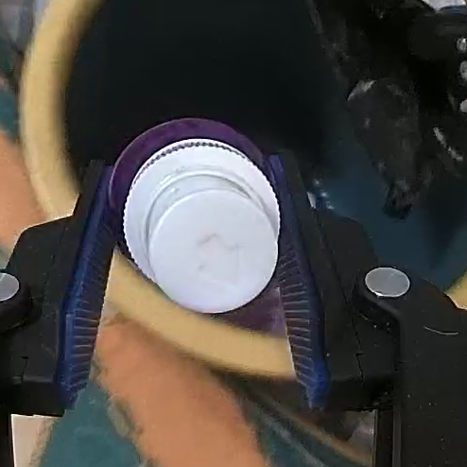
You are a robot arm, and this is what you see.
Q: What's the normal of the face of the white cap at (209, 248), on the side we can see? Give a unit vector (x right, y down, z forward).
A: x=0.08, y=0.21, z=-0.97
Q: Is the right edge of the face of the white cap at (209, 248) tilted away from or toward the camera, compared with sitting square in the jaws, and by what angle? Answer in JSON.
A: {"direction": "none", "degrees": 0}
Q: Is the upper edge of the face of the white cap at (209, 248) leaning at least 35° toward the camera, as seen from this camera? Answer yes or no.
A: no
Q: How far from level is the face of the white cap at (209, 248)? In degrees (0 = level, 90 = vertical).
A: 27°
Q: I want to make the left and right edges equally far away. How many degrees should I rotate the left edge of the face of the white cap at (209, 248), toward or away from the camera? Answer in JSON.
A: {"turn": "away", "degrees": 3}
